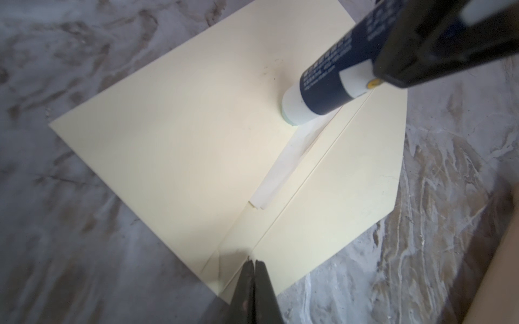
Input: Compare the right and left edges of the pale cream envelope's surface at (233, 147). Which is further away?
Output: right
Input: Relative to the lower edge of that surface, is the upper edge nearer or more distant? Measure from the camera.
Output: more distant
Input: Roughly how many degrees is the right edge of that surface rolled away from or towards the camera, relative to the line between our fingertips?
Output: away by 17 deg
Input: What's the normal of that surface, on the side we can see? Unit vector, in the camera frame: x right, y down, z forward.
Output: (0.32, -0.22, -0.92)
